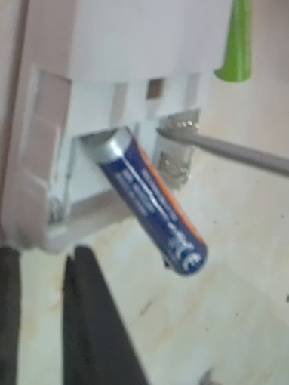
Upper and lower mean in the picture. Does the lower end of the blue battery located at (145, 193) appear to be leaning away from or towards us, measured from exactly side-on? Away from us
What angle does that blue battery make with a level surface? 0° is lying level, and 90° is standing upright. 15°
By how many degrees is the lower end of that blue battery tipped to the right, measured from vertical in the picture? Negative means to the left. 34
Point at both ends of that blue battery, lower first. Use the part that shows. (197, 270) and (98, 125)
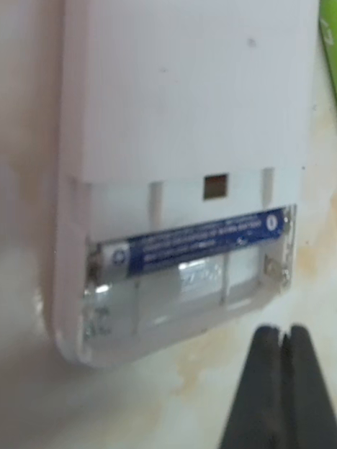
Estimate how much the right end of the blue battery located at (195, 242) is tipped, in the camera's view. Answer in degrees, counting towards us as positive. -32
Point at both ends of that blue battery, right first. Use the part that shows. (289, 219) and (91, 267)
